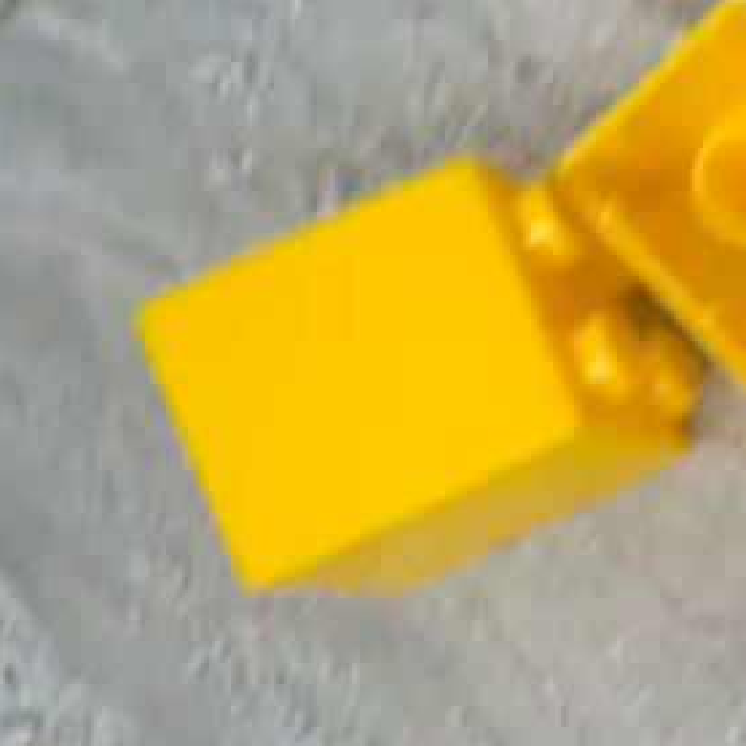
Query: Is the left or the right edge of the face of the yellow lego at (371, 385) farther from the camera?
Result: the left edge
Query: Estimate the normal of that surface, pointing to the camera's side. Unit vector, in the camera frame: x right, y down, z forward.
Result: (-0.48, -0.12, -0.87)
